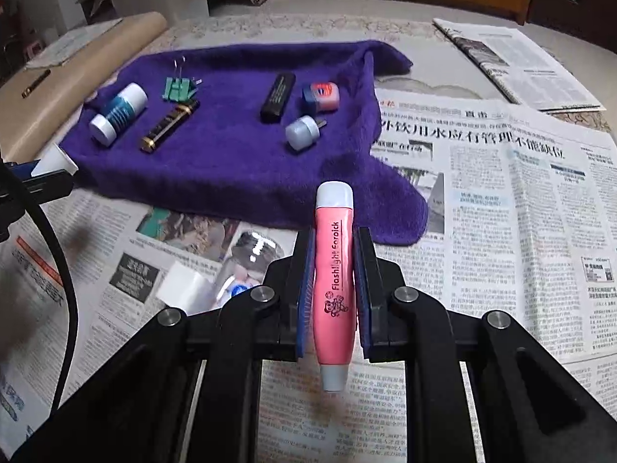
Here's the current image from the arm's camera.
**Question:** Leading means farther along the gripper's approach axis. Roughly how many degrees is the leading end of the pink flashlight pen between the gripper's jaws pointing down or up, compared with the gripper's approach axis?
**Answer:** up by 42 deg

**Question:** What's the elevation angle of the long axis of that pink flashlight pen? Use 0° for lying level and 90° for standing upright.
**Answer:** 11 deg

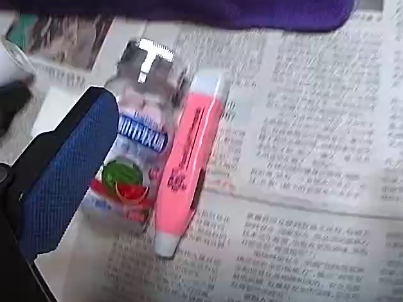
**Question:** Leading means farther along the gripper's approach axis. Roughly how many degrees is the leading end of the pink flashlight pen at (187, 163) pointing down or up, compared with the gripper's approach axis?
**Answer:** up by 38 deg

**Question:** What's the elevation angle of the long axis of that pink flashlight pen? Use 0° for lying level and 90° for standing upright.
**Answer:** 2 deg

